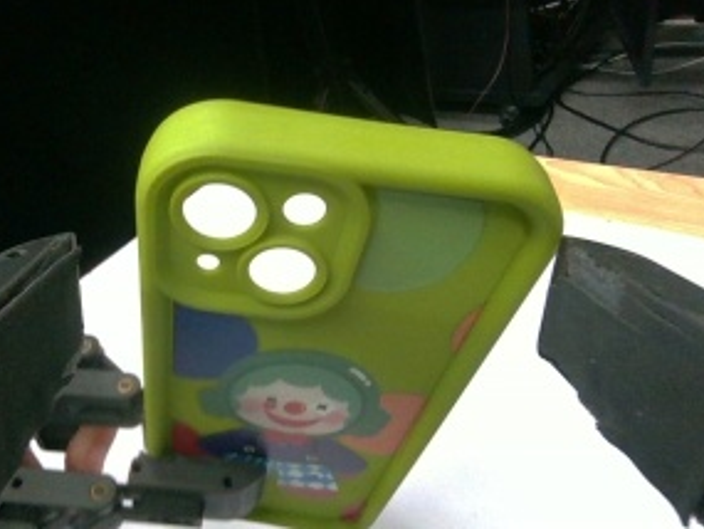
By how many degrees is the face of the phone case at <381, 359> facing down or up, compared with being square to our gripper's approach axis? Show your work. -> Normal (right, down, forward): [0.02, 0.69, -0.73]
Fingers: [-0.17, -0.37, 0.92]
Result: 22° down
